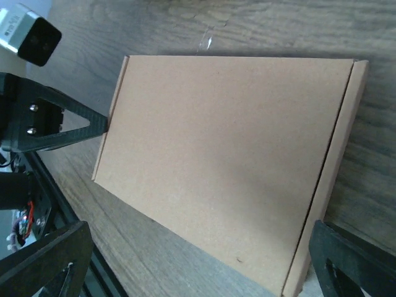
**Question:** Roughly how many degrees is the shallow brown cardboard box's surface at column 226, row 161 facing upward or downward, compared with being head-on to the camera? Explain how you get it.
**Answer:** Normal (right, down, forward): [-0.57, -0.15, -0.81]
Result: Upward by 7°

